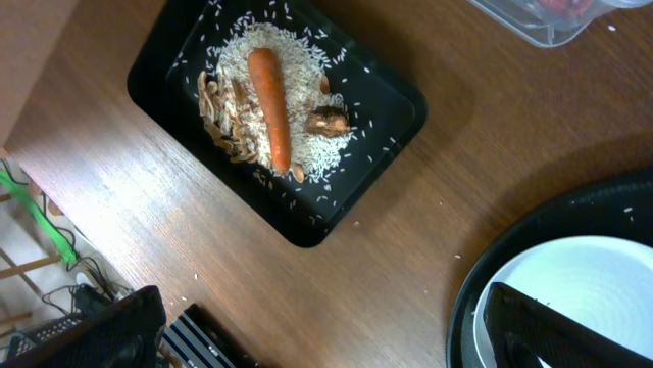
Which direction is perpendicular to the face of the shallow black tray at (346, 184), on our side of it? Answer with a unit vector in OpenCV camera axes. x=-0.22, y=0.17, z=-0.96
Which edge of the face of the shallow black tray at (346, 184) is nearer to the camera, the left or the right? The right edge
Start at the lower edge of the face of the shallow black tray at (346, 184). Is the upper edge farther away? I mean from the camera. No
